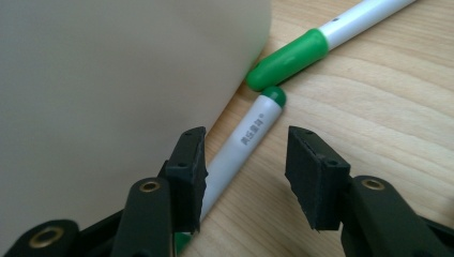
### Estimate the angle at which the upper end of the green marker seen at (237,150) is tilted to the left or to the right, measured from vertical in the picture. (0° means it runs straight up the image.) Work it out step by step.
Ends: upper (278,87); lower (194,215)
Result: 33° to the right

